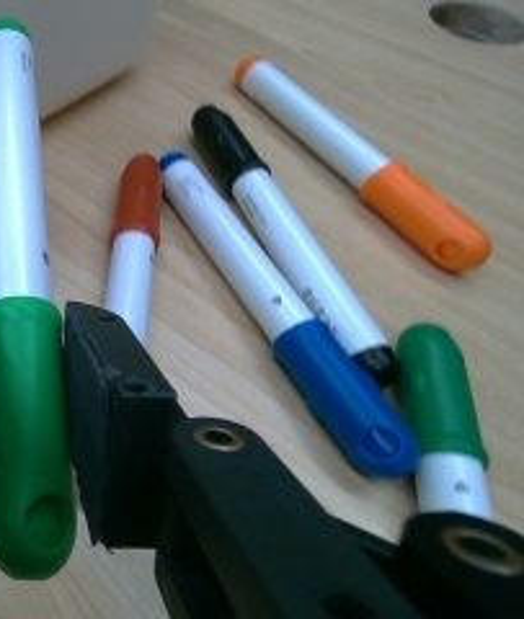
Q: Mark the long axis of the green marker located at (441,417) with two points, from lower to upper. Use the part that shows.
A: (458,517) and (425,324)
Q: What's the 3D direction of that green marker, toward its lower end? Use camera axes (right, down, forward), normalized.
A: (-0.02, 0.78, -0.62)
